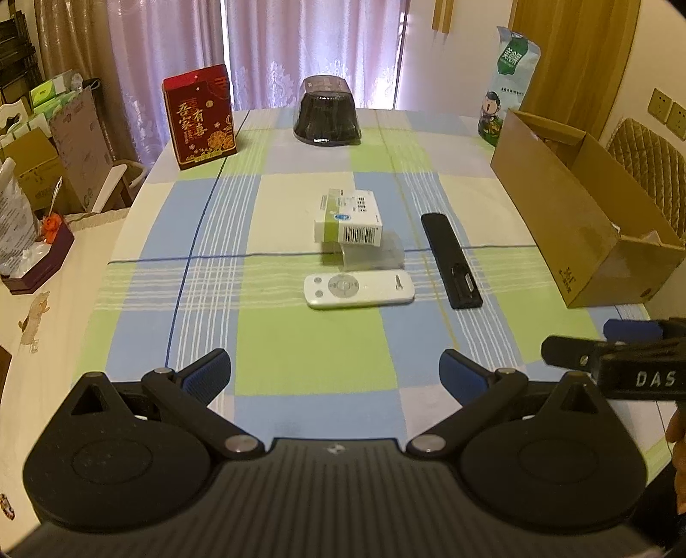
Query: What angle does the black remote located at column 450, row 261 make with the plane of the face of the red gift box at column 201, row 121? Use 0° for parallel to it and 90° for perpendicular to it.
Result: 63 deg
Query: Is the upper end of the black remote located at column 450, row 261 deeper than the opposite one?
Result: yes
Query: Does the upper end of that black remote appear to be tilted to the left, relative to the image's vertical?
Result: yes
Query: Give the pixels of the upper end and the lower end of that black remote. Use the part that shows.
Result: column 430, row 211 and column 469, row 312
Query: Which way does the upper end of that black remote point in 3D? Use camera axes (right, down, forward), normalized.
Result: x=-0.09, y=-0.78, z=0.62
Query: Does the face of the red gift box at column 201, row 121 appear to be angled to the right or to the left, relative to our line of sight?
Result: to the right
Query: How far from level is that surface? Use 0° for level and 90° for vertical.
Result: 89 deg
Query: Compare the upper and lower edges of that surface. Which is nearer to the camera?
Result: the upper edge
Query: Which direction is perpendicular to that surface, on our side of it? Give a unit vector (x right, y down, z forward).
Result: x=0.53, y=0.68, z=-0.51
